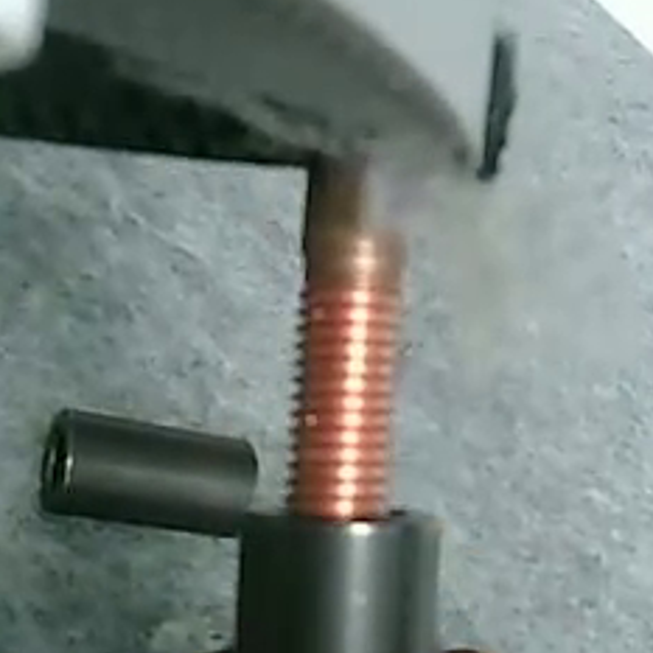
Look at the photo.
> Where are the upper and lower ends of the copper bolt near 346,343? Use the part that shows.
355,162 and 338,520
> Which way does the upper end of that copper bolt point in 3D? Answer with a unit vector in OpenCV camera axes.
(0.05, -1.00, -0.03)
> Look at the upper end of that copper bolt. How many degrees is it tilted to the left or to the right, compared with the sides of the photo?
3° right
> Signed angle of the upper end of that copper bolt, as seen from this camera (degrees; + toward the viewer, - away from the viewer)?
3
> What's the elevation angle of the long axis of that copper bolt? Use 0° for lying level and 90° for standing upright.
44°
